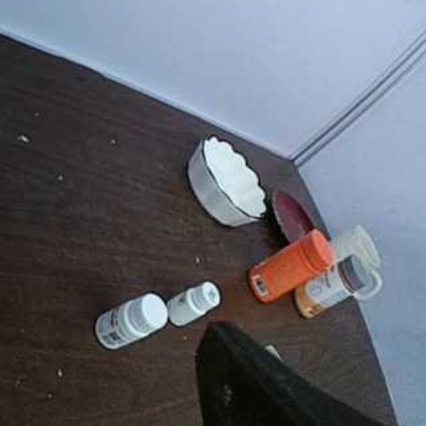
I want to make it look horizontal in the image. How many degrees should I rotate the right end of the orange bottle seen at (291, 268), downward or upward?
turn it down by 32 degrees
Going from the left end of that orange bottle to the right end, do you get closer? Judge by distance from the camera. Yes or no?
yes
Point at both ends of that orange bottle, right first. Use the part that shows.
(329, 243) and (252, 291)
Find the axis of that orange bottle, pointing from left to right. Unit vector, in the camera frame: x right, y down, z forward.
[0.72, -0.52, -0.45]
